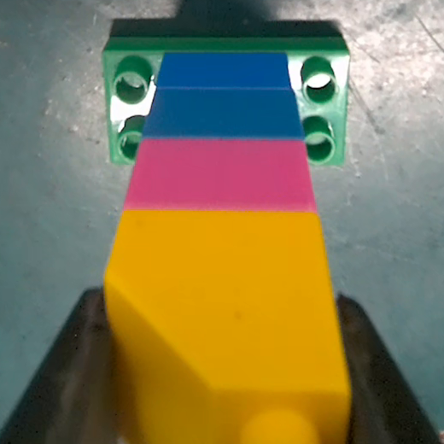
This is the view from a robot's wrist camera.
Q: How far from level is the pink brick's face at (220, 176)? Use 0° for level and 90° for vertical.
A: 86°
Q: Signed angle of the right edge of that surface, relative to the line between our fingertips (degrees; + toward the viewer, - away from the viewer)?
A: 1
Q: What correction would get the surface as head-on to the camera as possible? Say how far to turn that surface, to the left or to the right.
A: Turn it to the right by 3°
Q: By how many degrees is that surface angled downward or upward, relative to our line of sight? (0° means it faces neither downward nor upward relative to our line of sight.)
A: Upward by 51°
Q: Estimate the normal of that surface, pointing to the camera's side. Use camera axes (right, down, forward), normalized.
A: [-0.03, -0.73, -0.68]
